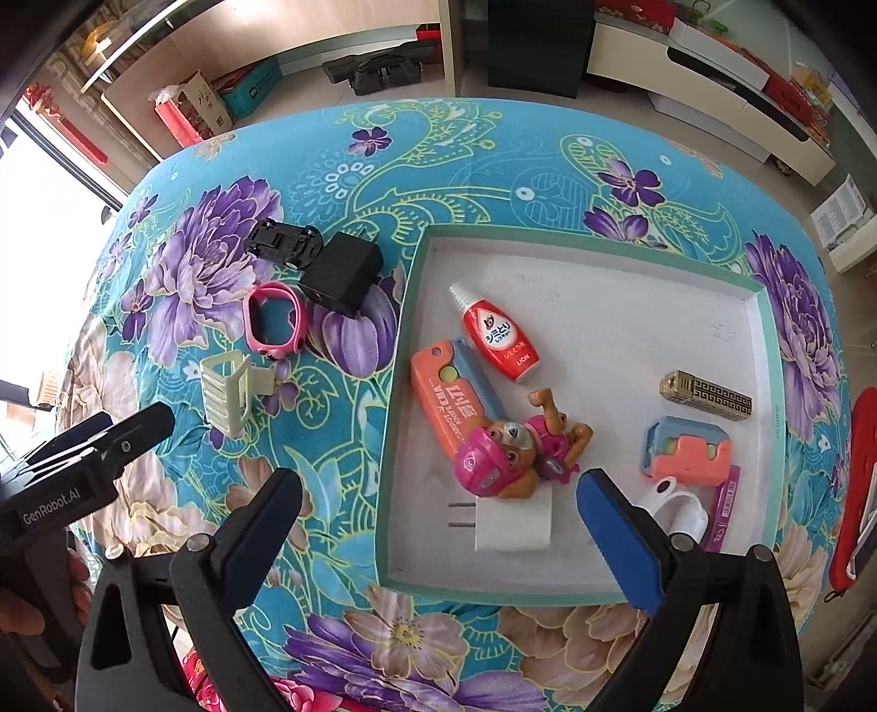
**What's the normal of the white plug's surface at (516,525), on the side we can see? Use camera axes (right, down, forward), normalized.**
(-0.12, -0.23, -0.97)

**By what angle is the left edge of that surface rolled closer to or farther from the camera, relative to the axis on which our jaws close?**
Farther by 7 degrees.

